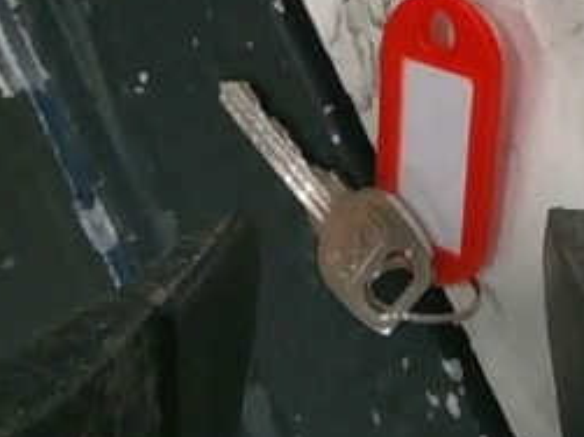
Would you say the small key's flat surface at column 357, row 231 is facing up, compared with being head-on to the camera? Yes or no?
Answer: no
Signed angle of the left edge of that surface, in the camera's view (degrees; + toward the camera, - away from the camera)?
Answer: -40
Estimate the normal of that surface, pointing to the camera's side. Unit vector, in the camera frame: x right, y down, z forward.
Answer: x=-0.67, y=0.23, z=-0.71
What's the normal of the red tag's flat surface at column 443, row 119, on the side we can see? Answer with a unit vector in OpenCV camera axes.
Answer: x=-0.66, y=0.36, z=-0.66
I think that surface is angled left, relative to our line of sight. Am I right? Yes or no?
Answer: yes
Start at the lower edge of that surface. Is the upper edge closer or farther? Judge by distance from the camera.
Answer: closer
